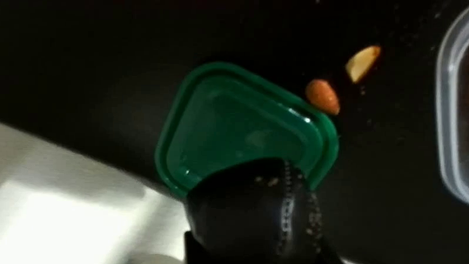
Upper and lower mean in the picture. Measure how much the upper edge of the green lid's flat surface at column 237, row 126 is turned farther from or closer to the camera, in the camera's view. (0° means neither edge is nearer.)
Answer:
Closer by 25 degrees
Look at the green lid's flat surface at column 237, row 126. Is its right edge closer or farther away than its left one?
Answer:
Closer
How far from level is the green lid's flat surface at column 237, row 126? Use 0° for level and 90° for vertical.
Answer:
2 degrees
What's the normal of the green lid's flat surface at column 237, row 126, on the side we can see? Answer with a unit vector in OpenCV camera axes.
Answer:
[-0.26, 0.42, -0.87]
